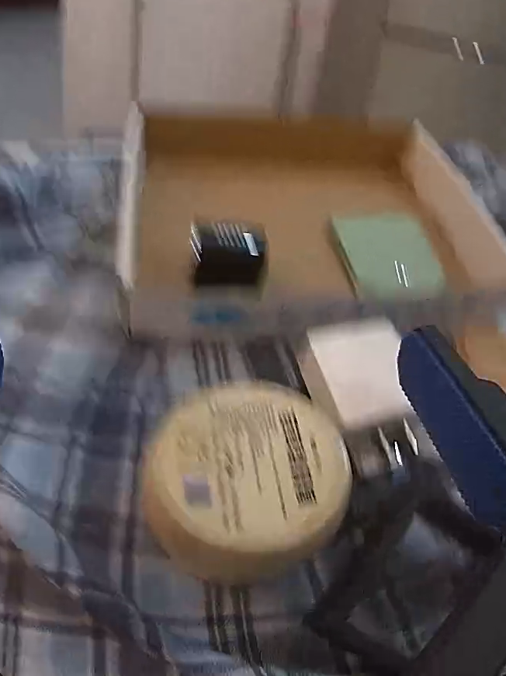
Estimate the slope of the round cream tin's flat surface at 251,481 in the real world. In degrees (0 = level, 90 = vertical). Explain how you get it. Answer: Normal (right, down, forward): x=0.12, y=-0.63, z=-0.77
Up: x=0.18, y=-0.64, z=-0.75
Result: 4°
